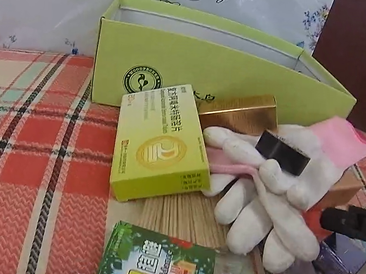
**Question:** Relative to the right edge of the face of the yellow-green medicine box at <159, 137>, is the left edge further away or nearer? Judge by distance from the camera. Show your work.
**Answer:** Normal (right, down, forward): x=-0.12, y=-0.79, z=-0.61
Result: further away

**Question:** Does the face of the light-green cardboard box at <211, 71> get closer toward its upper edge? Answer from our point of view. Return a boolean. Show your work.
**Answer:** Normal (right, down, forward): x=0.06, y=0.59, z=-0.81
Result: true

